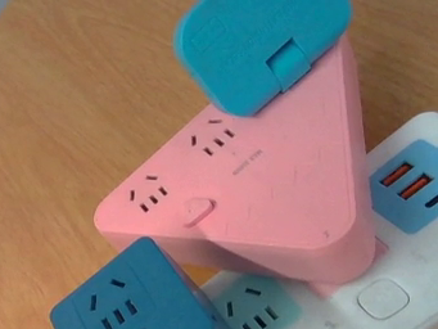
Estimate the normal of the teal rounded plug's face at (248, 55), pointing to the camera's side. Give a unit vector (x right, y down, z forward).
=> x=0.33, y=0.26, z=-0.91
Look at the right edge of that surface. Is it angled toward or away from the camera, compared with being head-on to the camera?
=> Away from the camera.
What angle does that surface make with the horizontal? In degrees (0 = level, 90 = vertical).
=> 64°.
